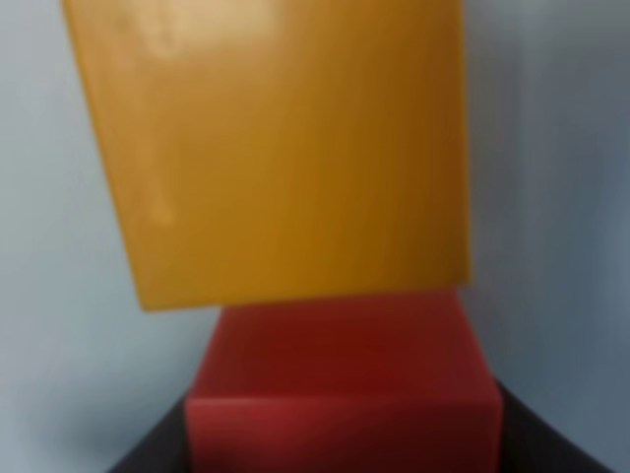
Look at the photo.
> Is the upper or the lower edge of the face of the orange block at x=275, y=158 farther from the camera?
Lower
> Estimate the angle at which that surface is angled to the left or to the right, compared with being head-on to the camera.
Left by 4°
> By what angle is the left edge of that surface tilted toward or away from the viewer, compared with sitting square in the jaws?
Away by 1°
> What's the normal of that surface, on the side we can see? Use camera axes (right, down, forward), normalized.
(0.00, 0.32, -0.95)
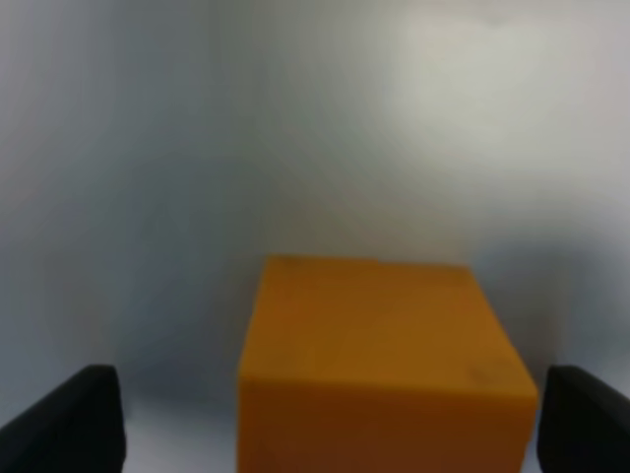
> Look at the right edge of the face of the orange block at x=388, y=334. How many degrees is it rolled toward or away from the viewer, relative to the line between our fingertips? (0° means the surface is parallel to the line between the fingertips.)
Away by 4°
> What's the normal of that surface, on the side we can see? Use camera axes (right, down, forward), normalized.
(0.06, -0.92, -0.39)
